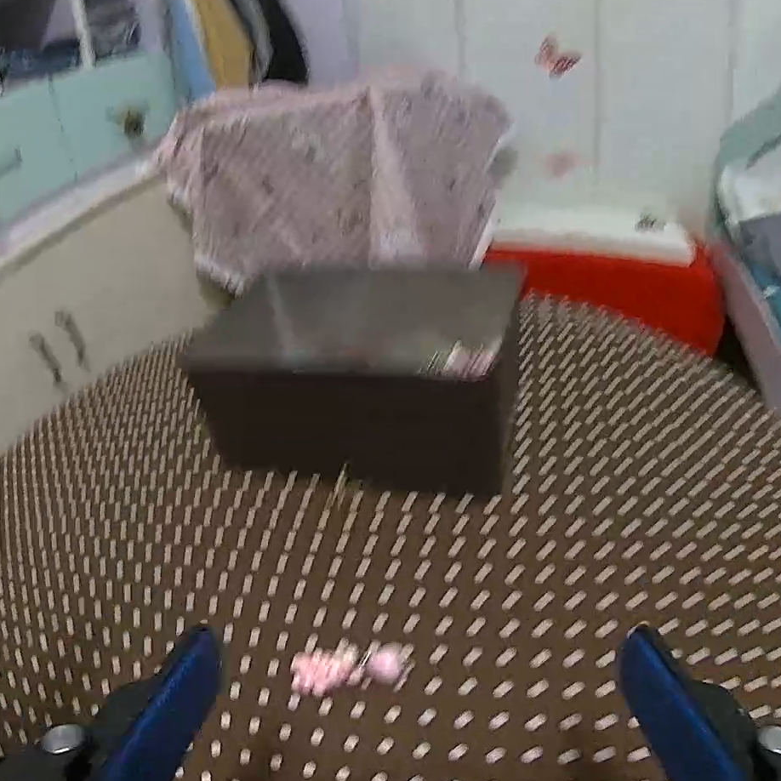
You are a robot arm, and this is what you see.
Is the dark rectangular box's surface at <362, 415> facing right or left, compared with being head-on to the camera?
left
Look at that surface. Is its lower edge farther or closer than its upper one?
farther
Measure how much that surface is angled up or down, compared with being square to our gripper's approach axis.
down by 34°
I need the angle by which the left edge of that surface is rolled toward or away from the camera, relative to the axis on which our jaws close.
away by 15°
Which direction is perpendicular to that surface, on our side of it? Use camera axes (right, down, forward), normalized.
x=-0.29, y=0.60, z=-0.75
